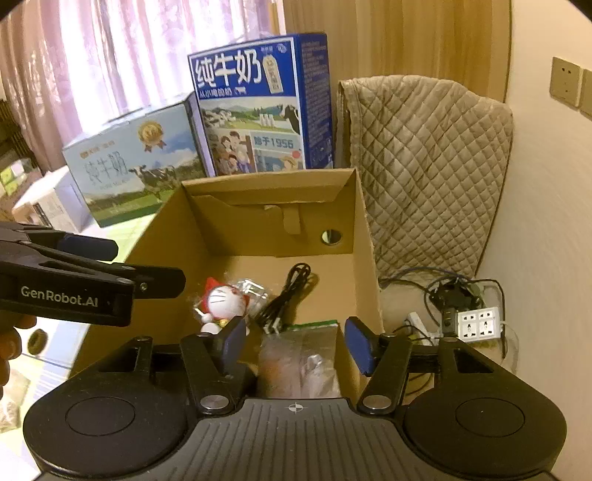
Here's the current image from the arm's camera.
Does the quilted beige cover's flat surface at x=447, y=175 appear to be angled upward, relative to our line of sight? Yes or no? no
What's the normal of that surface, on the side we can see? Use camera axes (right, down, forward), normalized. (0.00, 0.57, -0.82)
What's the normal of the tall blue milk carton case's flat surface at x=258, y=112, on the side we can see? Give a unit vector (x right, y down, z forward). (-0.50, 0.61, -0.62)
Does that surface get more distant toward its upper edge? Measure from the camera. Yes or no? no
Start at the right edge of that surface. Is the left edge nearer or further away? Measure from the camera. further away
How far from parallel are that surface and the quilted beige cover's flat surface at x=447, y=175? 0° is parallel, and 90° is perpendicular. 31°
